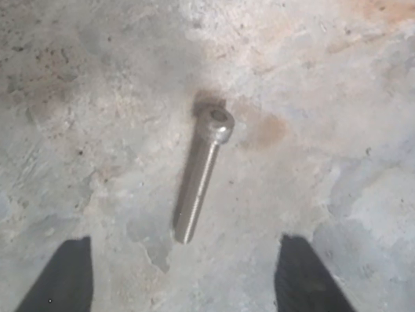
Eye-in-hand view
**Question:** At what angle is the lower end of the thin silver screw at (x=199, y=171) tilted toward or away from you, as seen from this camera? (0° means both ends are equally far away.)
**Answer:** 40° away from me

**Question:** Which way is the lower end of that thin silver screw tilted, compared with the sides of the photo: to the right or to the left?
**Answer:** To the left

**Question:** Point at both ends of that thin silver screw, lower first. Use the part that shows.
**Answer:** (x=178, y=242) and (x=218, y=106)

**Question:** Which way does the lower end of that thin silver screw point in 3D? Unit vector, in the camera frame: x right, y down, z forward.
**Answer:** [-0.25, 0.75, 0.61]

